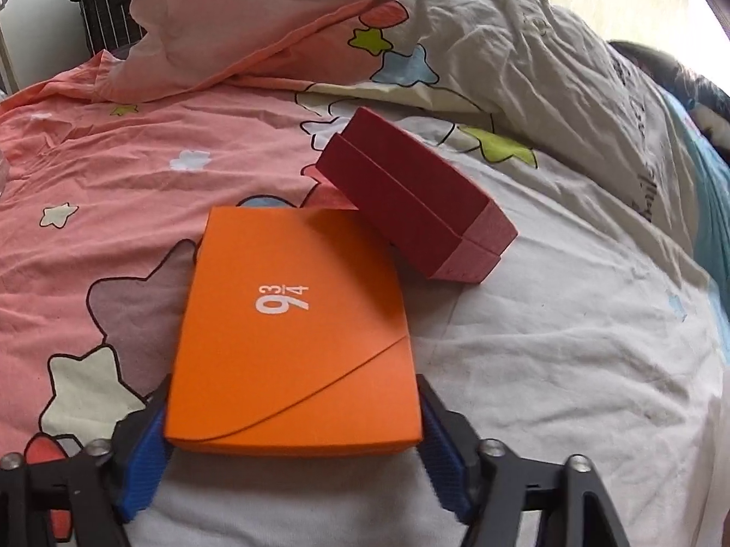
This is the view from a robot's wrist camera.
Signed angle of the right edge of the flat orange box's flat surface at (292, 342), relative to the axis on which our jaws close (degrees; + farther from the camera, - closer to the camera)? 0
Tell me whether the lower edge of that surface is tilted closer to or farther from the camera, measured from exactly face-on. Closer
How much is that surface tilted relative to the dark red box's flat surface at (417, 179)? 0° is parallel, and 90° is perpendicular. 53°
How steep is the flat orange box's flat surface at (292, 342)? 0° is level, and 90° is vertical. 2°
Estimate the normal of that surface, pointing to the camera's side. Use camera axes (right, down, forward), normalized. [0.16, -0.63, -0.76]
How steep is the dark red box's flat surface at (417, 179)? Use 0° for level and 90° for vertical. 51°
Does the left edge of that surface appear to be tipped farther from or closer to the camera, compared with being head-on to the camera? Farther
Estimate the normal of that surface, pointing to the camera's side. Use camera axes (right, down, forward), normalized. [-0.51, -0.06, -0.86]
